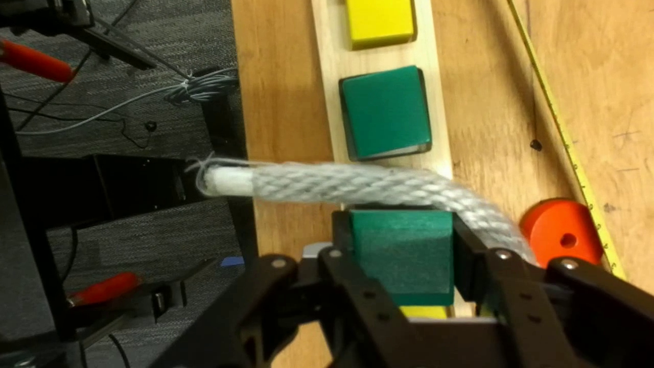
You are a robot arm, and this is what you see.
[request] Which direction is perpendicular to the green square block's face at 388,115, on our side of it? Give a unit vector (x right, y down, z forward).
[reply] x=0.00, y=0.03, z=-1.00
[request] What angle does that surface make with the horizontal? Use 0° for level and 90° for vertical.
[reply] 2 degrees
